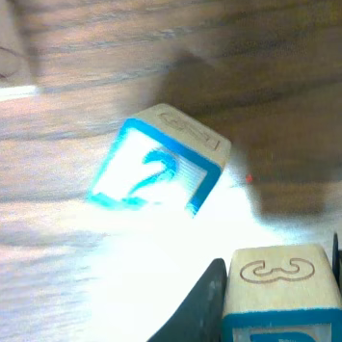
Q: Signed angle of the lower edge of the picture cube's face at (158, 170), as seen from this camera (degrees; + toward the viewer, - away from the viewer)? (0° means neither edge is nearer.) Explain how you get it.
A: Normal (right, down, forward): (-0.26, 0.26, -0.93)
Result: -16
